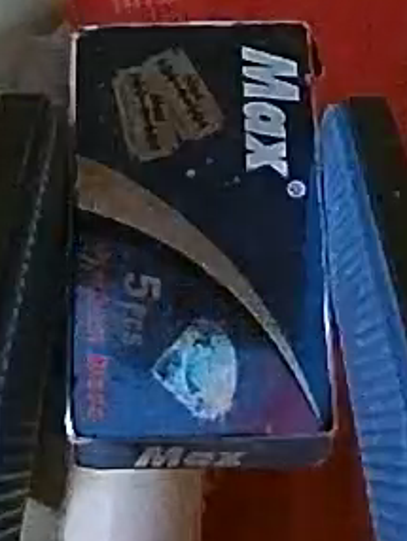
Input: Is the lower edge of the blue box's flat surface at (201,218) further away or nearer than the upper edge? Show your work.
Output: Normal (right, down, forward): [0.06, -0.26, -0.96]
Result: nearer
